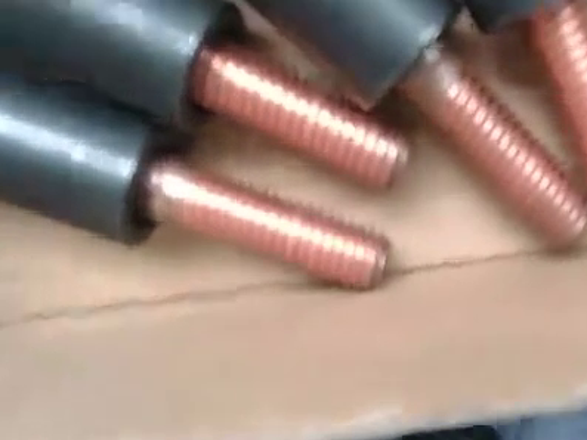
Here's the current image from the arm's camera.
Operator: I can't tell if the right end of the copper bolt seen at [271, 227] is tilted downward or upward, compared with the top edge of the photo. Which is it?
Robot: Downward.
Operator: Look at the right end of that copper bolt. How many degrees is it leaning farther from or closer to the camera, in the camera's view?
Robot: 4 degrees closer to the camera.
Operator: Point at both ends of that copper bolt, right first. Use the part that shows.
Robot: [385, 267] and [141, 182]
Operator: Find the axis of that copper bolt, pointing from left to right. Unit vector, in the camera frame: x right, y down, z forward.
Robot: [0.95, 0.32, -0.04]
